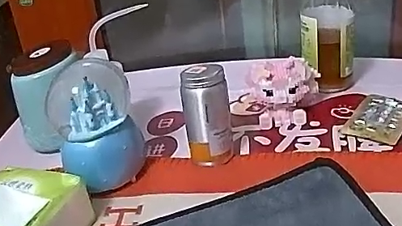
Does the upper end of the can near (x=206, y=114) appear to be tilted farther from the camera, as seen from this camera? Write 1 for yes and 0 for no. 0
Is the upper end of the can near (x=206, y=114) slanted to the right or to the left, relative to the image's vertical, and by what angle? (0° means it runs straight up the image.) 7° left
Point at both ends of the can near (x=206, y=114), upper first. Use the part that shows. (x=201, y=64) and (x=213, y=165)
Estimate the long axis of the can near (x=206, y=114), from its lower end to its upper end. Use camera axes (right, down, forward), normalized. (-0.14, -0.93, -0.35)
